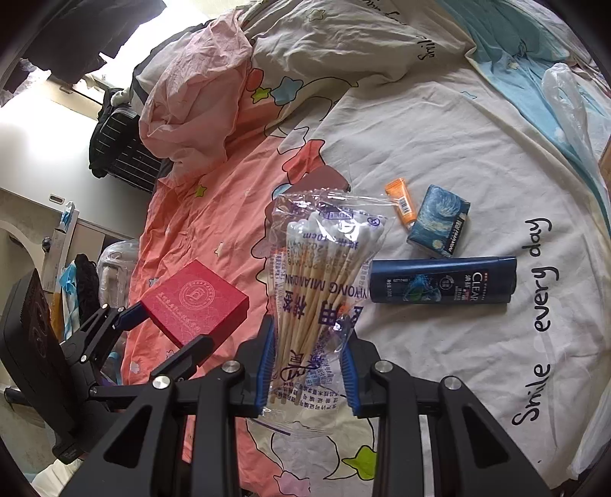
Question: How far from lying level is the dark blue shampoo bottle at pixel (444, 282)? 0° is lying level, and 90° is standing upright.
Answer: 2°

